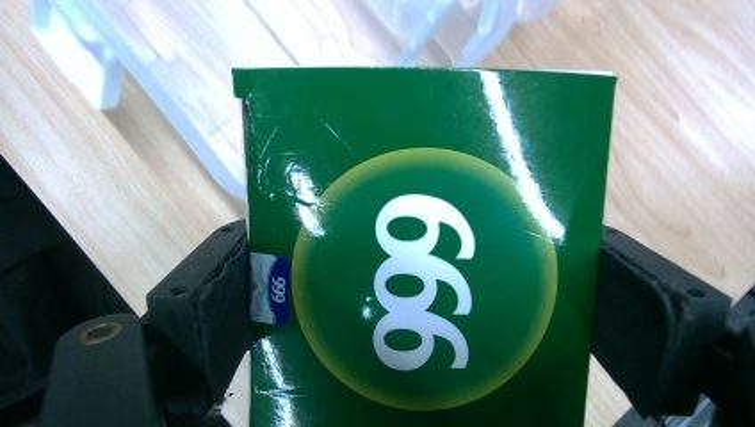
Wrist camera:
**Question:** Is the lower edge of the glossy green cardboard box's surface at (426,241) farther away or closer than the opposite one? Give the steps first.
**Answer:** Normal (right, down, forward): [-0.04, 0.12, -0.99]
Result: farther away

